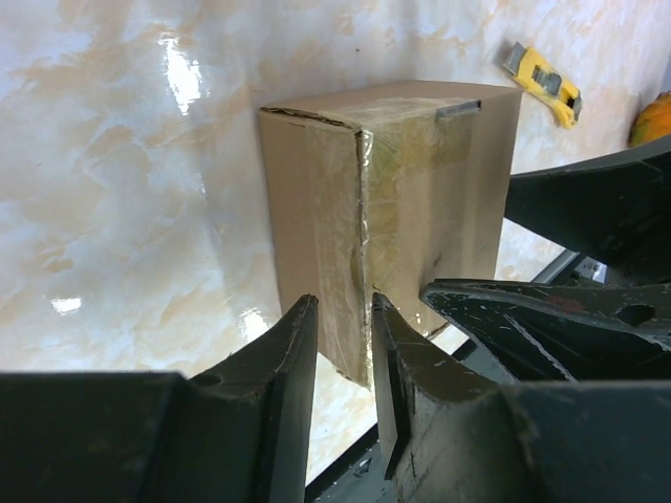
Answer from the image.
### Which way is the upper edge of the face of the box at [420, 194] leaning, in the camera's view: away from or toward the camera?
toward

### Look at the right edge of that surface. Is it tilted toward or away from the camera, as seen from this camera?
away

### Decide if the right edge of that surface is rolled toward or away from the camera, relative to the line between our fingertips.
away

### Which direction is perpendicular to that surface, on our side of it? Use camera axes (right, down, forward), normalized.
(0.65, 0.33, -0.68)

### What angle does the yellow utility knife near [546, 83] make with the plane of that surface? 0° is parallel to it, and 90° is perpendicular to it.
0°

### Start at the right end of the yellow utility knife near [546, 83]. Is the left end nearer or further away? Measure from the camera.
nearer

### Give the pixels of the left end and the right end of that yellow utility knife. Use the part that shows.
[509, 50] and [583, 117]

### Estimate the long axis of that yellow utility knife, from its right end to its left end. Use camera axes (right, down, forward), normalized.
(-0.72, -0.02, -0.70)

